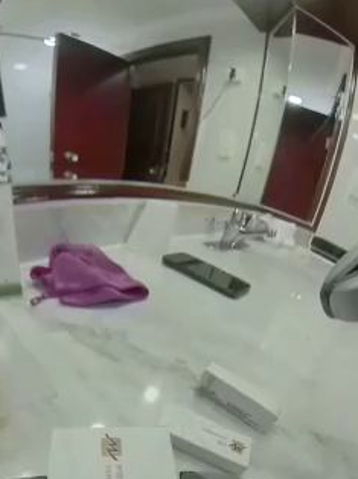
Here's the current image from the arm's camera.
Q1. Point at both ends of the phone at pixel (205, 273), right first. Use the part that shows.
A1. (246, 294) and (165, 255)

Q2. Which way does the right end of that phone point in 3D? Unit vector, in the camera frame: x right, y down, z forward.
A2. [0.83, 0.32, -0.46]

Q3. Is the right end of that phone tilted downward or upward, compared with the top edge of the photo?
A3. Down.

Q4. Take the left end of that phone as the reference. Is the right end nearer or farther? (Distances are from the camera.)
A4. Nearer.

